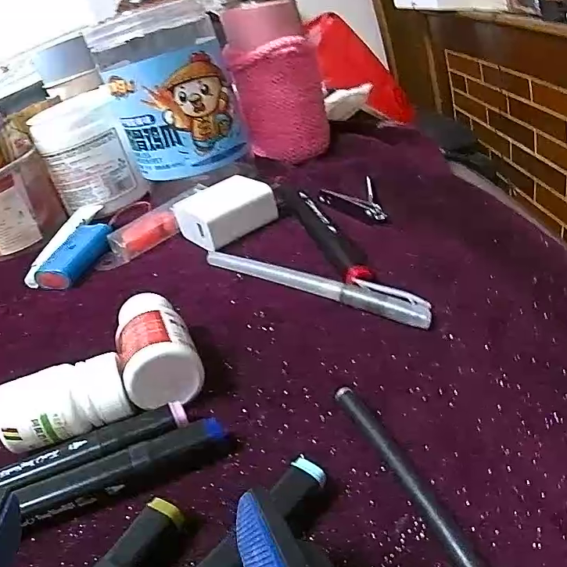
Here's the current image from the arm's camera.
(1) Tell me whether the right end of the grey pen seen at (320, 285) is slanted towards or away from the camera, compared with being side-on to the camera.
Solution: Towards
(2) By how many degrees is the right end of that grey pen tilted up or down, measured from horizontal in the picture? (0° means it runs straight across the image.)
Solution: 15 deg down
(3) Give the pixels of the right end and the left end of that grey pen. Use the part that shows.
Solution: (432, 318) and (206, 258)
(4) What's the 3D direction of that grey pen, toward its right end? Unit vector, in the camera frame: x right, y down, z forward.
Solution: (0.81, 0.20, -0.55)
